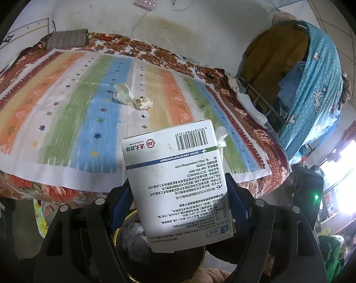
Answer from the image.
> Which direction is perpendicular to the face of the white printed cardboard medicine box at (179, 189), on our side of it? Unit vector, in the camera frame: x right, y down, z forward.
x=0.01, y=-0.13, z=-0.99
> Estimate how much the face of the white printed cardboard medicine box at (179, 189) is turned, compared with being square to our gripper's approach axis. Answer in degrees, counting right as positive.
1
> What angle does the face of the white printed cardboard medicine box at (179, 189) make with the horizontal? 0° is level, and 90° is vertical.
43 degrees
